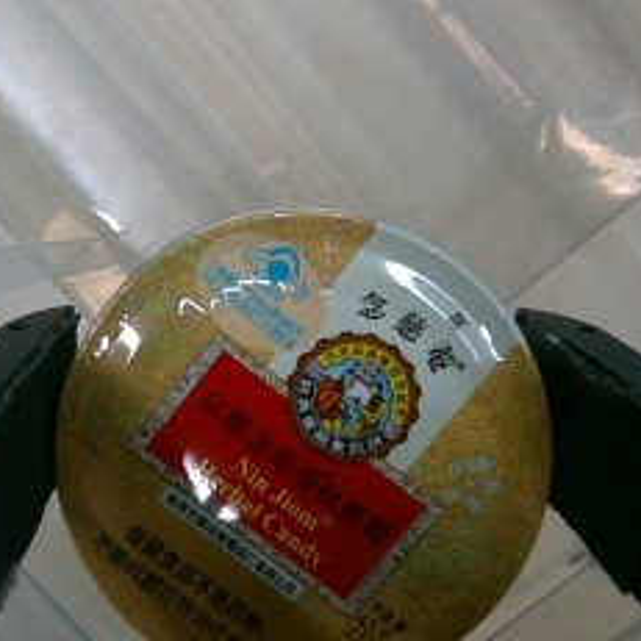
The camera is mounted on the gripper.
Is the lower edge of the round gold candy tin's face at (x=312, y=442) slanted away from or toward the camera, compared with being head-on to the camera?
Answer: Away
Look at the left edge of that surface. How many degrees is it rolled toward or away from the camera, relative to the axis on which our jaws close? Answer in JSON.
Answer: {"direction": "away", "degrees": 2}
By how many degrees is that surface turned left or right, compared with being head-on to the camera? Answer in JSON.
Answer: {"direction": "right", "degrees": 6}
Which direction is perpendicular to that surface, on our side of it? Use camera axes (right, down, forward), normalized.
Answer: (0.11, 0.09, -0.99)
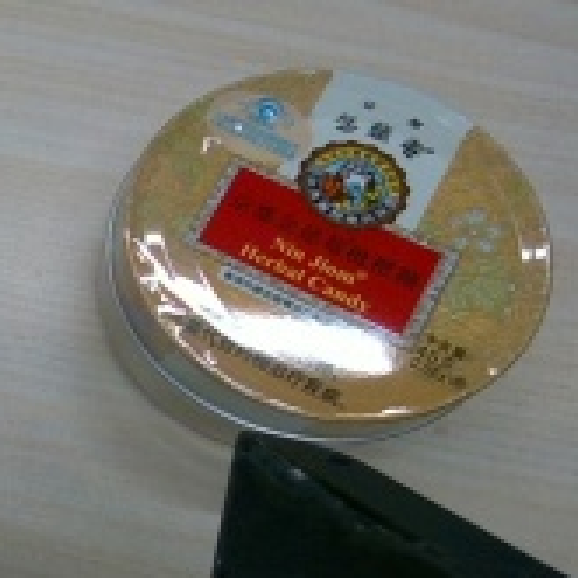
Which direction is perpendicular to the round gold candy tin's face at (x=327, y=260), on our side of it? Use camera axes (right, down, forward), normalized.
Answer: (0.37, -0.43, -0.82)
